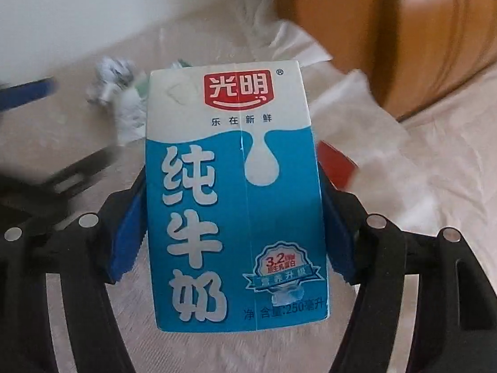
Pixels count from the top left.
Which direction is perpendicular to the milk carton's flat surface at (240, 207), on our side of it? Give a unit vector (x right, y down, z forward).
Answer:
[0.03, -0.14, -0.99]
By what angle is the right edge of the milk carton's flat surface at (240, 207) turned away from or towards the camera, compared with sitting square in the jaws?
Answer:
Towards by 2°
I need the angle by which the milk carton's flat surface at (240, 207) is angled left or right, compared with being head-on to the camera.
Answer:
0°
